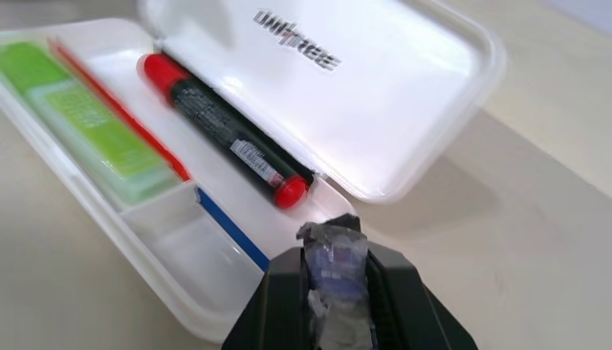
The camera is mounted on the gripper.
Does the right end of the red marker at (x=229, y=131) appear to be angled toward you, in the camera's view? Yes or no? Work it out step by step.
Ends: right (x=302, y=196); left (x=144, y=55)
Axis, left to right (right, down, forward): (0.69, 0.59, -0.43)
Result: yes
